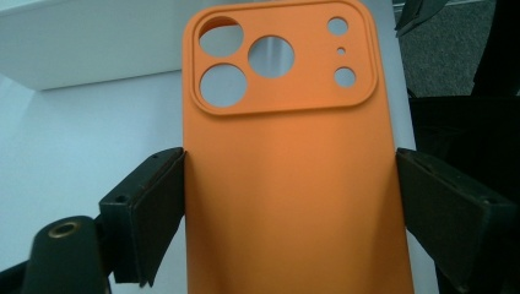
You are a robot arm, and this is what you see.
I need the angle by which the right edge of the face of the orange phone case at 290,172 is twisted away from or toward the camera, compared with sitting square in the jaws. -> 2° toward.
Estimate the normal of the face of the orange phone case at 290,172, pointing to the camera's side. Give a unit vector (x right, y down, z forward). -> [-0.03, -0.14, -0.99]
